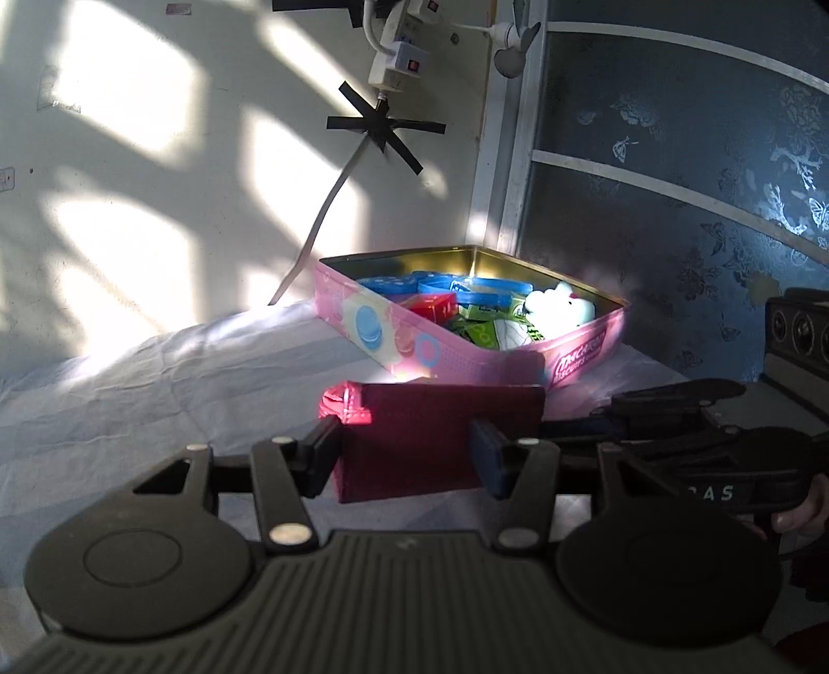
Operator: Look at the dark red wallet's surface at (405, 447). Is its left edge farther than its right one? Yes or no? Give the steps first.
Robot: Normal (right, down, forward): [0.26, 0.12, -0.96]
Result: no
